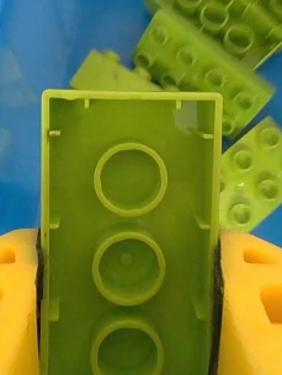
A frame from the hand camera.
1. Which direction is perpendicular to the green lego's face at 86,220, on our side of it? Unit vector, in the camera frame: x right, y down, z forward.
[0.08, 0.18, -0.98]
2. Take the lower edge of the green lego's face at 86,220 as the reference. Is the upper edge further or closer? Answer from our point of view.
closer
